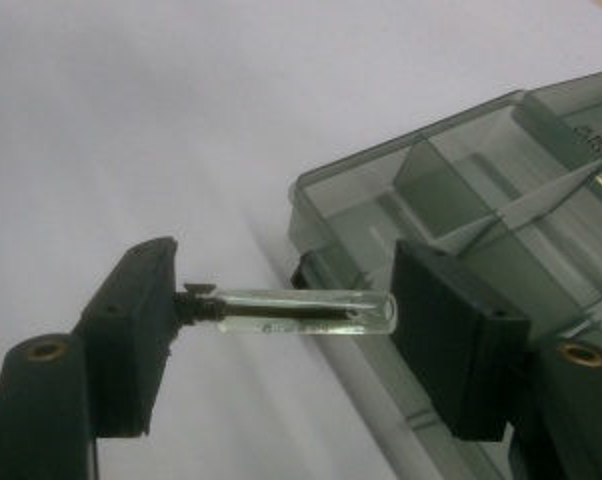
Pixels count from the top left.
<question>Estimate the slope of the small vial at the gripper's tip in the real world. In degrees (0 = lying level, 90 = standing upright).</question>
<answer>4 degrees.</answer>
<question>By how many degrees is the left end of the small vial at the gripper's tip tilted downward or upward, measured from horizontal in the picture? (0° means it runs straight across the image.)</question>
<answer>0 degrees.</answer>
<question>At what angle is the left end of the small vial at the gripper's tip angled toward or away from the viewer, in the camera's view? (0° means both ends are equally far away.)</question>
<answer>Toward the viewer by 4 degrees.</answer>
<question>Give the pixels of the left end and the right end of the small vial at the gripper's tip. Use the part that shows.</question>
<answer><185, 312> and <395, 311></answer>
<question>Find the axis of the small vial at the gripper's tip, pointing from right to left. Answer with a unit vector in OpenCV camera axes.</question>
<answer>(-0.99, 0.01, -0.10)</answer>
